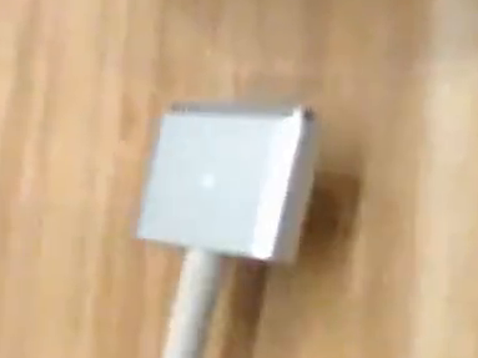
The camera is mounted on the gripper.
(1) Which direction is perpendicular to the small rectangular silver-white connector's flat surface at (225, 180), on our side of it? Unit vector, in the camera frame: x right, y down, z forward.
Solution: [-0.56, -0.27, -0.78]
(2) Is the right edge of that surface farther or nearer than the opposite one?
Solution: nearer
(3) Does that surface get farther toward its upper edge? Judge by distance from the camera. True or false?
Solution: true
